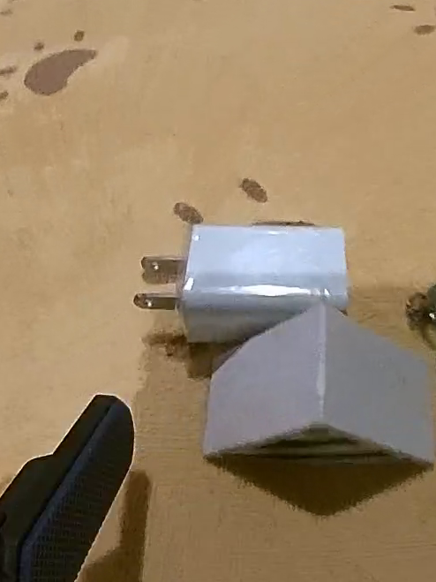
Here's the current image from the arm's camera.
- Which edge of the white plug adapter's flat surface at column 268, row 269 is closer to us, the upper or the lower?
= lower
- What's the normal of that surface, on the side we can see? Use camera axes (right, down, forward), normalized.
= x=-0.13, y=-0.55, z=-0.82
